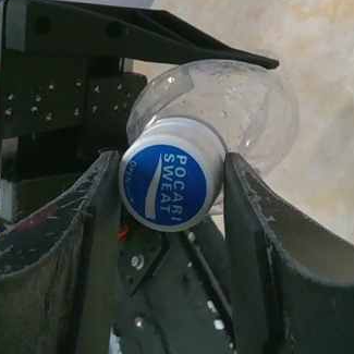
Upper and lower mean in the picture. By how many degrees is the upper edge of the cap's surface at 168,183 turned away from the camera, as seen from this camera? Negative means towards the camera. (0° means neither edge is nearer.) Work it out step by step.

Normal (right, down, forward): (-0.13, 0.36, -0.92)
Result: -22

